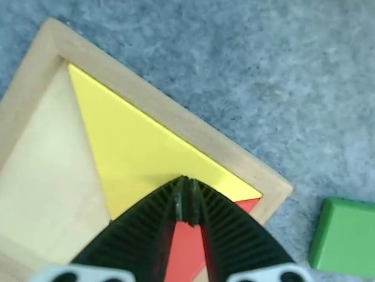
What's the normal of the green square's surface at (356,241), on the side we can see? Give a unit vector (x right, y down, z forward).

x=-0.09, y=0.27, z=-0.96

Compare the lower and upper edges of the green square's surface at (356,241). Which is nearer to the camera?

The upper edge

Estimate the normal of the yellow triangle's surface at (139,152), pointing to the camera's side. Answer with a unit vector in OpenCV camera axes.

x=-0.07, y=0.30, z=-0.95

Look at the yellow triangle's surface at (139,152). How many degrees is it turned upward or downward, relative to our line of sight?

21 degrees downward

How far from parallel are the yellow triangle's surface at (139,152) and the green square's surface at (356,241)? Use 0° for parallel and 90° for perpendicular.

2 degrees

